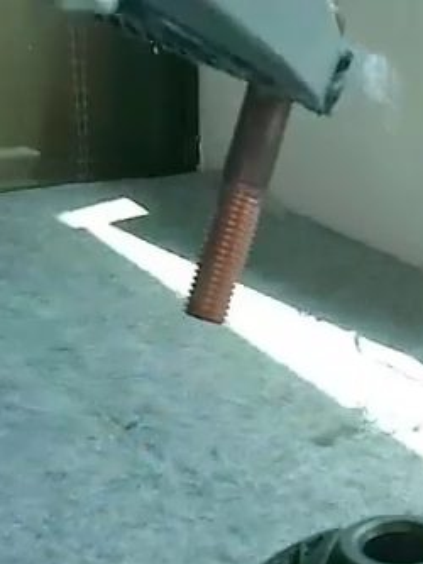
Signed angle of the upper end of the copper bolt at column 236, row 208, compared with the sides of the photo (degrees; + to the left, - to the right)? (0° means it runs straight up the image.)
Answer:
-16
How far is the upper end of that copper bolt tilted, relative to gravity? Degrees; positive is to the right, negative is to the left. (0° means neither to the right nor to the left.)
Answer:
17
